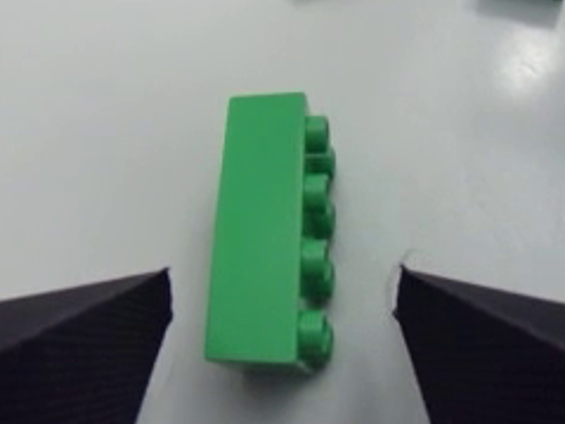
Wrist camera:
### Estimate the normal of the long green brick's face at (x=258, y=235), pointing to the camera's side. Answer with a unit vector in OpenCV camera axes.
(-0.20, -0.37, -0.91)

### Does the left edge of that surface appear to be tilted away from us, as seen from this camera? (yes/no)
Yes

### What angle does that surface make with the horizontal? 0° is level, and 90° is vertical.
1 degree

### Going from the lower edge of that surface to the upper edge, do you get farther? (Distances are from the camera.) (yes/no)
Yes

